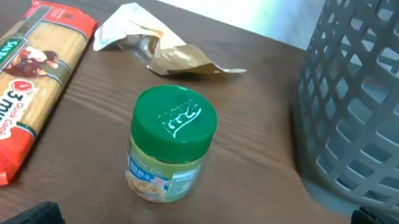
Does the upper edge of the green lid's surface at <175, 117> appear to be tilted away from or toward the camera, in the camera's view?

away

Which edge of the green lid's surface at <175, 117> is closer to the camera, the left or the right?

left

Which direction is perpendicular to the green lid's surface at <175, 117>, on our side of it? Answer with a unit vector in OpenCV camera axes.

x=0.30, y=-0.71, z=-0.64

